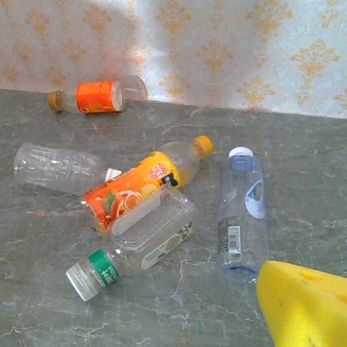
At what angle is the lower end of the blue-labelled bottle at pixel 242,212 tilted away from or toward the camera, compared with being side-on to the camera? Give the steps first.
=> Ends: lower 241,281; upper 243,146
Axis, upper to lower (right, down, forward): (-0.17, 0.70, -0.69)
Result: 40 degrees toward the camera
